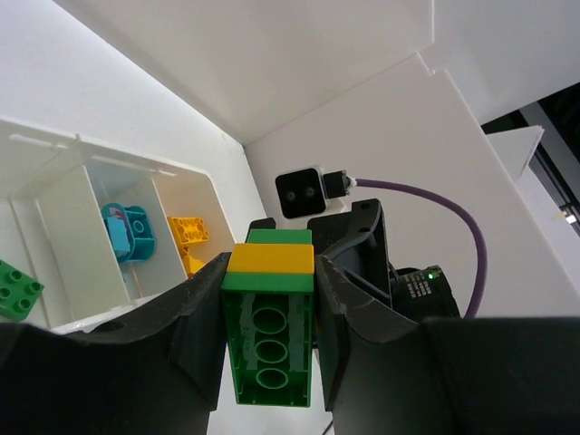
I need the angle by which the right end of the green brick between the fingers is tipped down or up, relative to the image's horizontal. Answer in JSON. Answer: {"direction": "down", "degrees": 1}
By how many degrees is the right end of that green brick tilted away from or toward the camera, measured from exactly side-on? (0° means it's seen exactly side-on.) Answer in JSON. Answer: {"direction": "toward", "degrees": 5}
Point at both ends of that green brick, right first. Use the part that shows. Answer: [311, 236] and [247, 236]
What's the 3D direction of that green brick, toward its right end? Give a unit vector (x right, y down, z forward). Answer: x=1.00, y=0.01, z=-0.06
